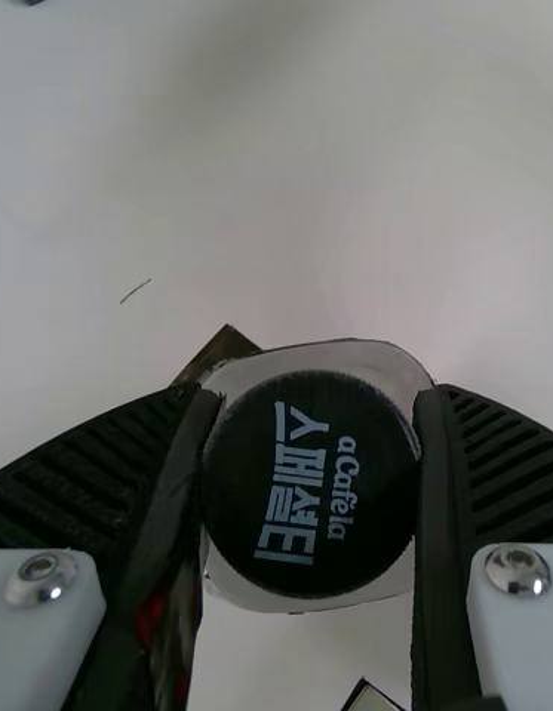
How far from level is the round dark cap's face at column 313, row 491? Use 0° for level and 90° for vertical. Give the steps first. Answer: Normal (right, down, forward): (-0.08, -0.22, -0.97)
Up: (-0.02, -0.26, -0.97)
Result: 4 degrees
